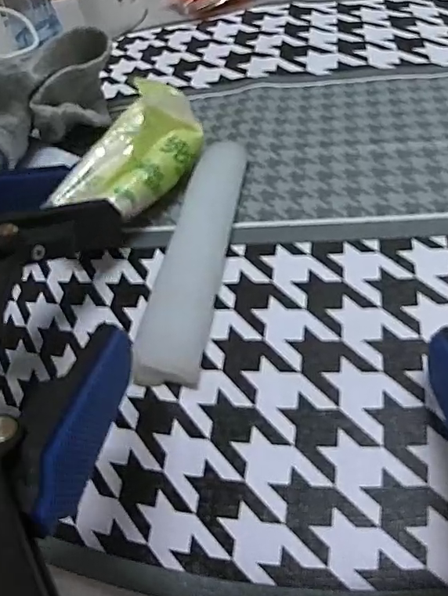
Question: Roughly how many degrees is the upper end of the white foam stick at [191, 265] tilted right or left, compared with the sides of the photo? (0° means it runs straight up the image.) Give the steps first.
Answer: Ends: upper [228, 140]; lower [158, 389]
Result: right by 16°

